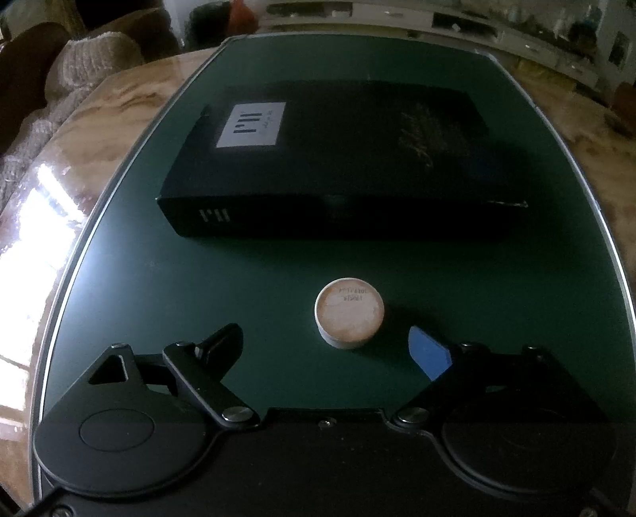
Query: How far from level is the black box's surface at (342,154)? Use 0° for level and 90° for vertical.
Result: 1 deg
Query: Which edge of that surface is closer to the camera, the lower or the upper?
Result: the lower edge
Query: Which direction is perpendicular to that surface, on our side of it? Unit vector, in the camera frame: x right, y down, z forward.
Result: (-0.04, -0.49, -0.87)
